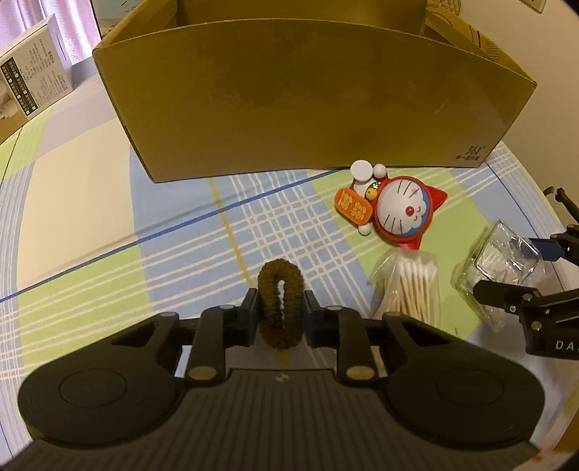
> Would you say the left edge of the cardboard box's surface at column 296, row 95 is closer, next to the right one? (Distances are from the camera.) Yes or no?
Yes
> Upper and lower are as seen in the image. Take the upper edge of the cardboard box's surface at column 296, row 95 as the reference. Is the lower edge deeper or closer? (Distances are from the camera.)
Deeper
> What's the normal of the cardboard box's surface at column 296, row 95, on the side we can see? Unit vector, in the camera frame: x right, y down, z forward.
[0.13, 0.90, -0.41]
